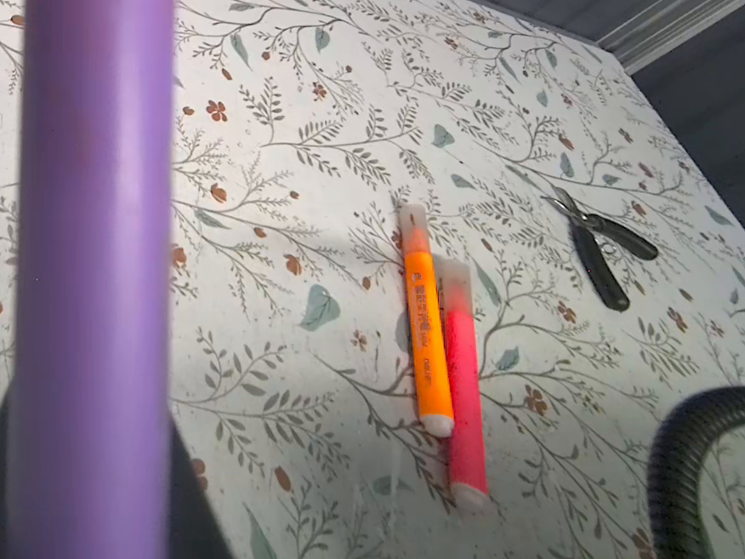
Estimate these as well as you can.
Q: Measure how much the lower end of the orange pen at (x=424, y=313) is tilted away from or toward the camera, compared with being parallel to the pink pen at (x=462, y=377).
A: away from the camera by 5 degrees
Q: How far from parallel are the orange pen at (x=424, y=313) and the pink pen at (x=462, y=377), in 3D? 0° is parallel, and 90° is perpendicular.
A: 6 degrees
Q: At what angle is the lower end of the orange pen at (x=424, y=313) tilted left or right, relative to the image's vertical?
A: right by 7 degrees
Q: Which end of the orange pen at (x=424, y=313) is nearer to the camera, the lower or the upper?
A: the lower end
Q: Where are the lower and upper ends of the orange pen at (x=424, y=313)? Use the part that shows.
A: (x=439, y=437) and (x=411, y=203)
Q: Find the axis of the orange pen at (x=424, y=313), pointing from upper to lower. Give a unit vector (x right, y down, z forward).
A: [-0.01, 0.84, -0.54]
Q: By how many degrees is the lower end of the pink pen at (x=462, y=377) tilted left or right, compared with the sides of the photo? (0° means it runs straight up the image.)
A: right by 4 degrees
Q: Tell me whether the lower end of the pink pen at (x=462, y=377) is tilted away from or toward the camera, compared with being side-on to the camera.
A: toward the camera
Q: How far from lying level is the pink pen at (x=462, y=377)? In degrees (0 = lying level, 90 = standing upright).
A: 1 degree
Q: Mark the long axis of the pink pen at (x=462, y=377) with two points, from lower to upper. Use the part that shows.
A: (x=473, y=512) and (x=453, y=259)
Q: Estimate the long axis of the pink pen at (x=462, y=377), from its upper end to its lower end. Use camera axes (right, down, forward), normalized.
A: [-0.09, 0.79, -0.61]
